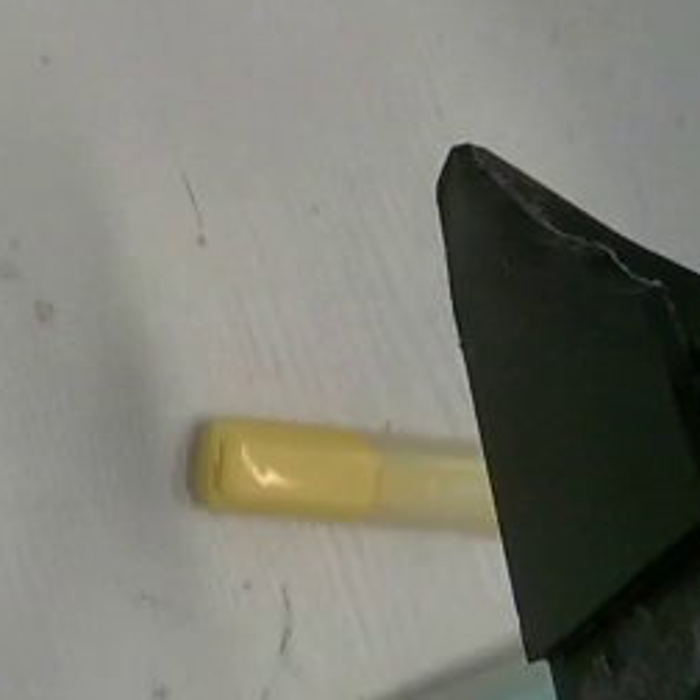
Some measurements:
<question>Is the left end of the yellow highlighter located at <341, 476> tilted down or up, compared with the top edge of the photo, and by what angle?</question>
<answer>Up by 6 deg.</answer>
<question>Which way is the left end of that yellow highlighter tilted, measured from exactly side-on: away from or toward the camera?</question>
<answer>Toward.</answer>
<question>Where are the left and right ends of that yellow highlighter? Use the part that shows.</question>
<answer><192, 459> and <496, 493></answer>
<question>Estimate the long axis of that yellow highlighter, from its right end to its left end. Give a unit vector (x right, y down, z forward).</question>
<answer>[-0.94, -0.11, -0.32]</answer>
